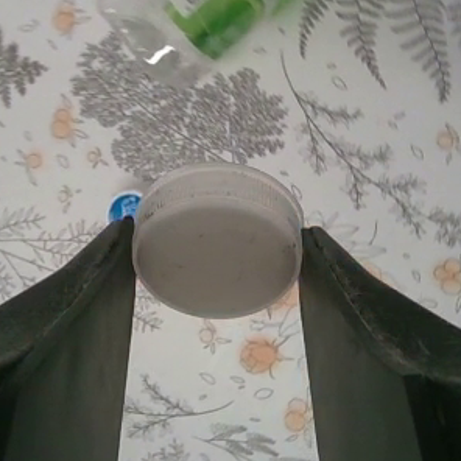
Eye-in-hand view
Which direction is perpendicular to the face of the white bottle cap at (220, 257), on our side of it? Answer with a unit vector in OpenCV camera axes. [-0.01, 0.63, -0.78]
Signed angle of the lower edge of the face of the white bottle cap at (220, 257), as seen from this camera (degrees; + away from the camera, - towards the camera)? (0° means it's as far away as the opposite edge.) 42
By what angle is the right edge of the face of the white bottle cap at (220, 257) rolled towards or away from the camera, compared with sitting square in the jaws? towards by 1 deg
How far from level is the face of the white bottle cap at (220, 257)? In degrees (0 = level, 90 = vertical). 32 deg
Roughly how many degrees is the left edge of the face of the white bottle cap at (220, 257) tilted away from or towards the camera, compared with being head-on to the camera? away by 2 deg
